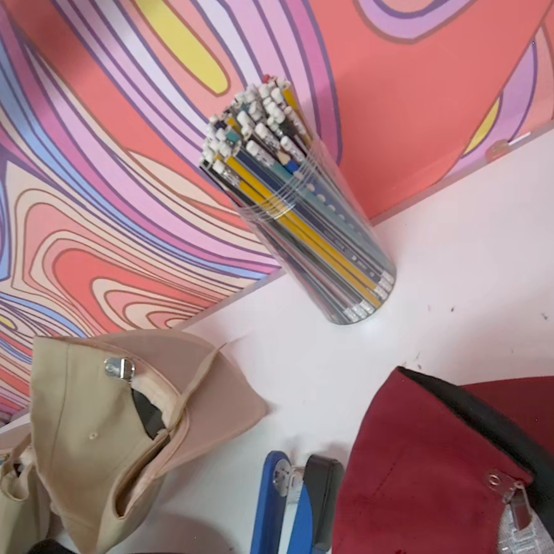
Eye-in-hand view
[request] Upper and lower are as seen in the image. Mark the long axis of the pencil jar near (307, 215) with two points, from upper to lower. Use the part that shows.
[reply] (227, 106) and (376, 310)
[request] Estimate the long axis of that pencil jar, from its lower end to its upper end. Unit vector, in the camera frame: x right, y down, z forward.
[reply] (-0.60, -0.60, -0.53)
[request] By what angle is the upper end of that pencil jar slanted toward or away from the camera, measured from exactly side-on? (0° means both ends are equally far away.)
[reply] Toward by 31°.
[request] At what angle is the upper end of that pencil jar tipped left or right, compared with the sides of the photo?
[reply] Left by 36°.
